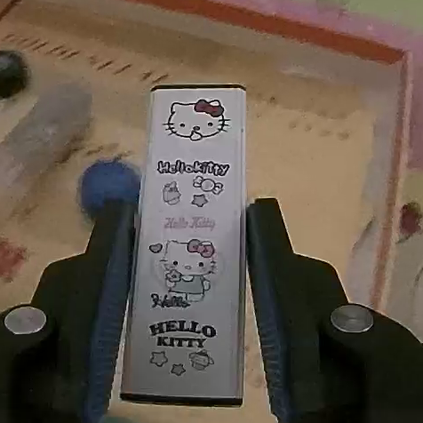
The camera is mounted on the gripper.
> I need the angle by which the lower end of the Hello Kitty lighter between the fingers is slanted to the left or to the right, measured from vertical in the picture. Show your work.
Ends: lower 179,403; upper 195,84
Result: to the left by 3 deg
